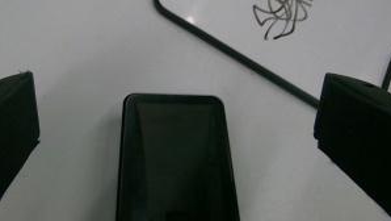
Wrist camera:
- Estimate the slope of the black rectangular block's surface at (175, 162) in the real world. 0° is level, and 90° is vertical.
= 1°
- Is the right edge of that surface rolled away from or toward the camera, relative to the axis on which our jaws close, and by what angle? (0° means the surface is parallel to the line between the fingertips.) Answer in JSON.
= {"direction": "away", "degrees": 3}
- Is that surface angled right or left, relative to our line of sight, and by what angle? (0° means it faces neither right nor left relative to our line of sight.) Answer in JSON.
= {"direction": "right", "degrees": 7}
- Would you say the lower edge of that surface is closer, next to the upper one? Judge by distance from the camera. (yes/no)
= Yes
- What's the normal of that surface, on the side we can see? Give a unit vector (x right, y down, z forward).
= x=0.19, y=-0.38, z=-0.90
